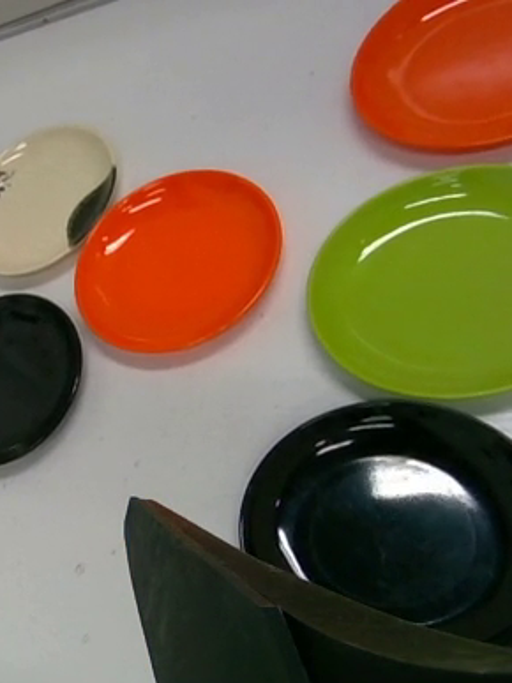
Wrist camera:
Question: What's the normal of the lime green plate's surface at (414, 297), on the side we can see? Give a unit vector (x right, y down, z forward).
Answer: x=-0.19, y=-0.44, z=-0.88

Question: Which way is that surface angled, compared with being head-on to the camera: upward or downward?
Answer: Up

